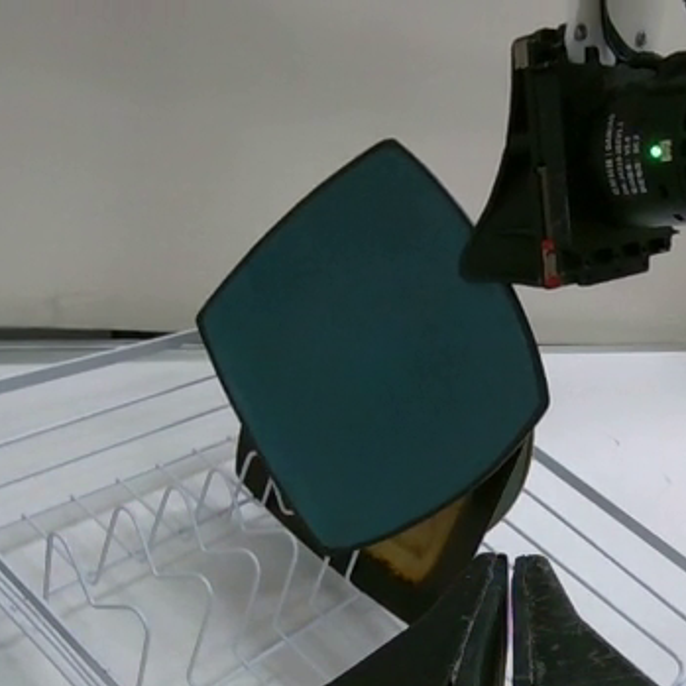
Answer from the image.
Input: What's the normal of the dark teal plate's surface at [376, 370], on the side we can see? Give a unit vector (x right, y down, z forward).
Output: [-0.59, 0.00, -0.81]
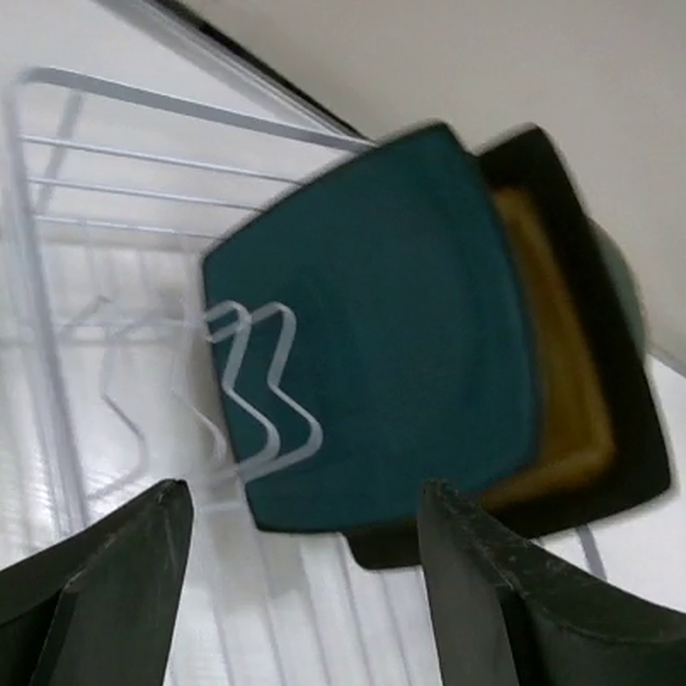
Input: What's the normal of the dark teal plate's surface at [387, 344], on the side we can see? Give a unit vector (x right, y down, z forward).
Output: [-0.55, -0.08, -0.83]
